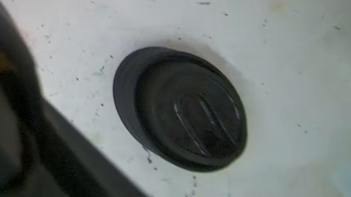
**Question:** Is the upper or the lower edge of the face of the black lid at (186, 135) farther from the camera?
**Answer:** lower

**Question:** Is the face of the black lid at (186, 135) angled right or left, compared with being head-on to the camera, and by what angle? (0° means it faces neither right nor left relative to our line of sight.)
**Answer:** 31° right

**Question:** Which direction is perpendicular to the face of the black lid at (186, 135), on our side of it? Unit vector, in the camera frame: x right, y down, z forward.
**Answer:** x=0.50, y=0.11, z=-0.86

